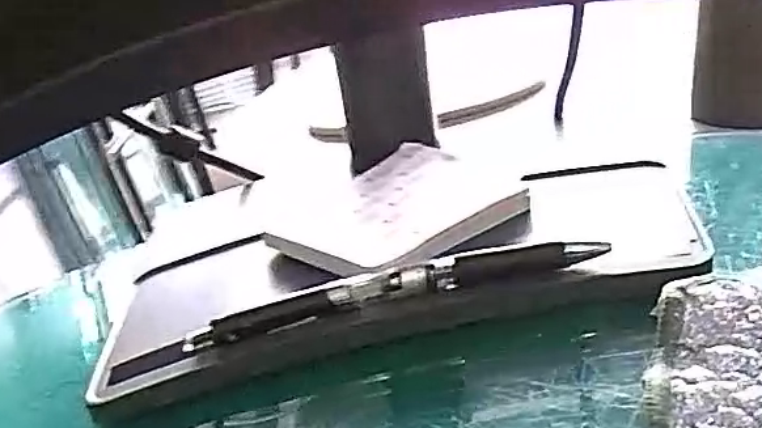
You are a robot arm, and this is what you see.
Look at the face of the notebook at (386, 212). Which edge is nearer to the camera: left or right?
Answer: the right edge
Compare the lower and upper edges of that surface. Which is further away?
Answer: the upper edge
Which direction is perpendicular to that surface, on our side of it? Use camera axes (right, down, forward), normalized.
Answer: x=-0.20, y=-0.87, z=-0.44
